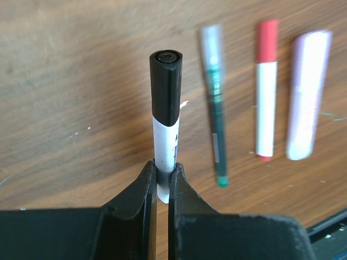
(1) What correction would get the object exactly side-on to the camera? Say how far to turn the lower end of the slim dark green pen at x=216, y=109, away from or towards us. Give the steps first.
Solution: Ends: lower x=222, y=187; upper x=209, y=26
Axis, upper to lower (right, down, forward): (0.16, 0.90, 0.40)
Result: Turn it 22° towards us.
